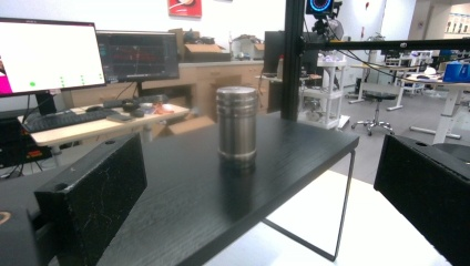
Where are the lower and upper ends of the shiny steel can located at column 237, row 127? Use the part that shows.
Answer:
column 238, row 168 and column 237, row 87
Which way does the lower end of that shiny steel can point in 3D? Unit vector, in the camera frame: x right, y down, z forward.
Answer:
x=0.01, y=0.95, z=0.30
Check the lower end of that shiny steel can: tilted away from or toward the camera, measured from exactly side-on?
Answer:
away
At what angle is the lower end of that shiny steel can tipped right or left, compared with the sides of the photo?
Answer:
right by 1 degree
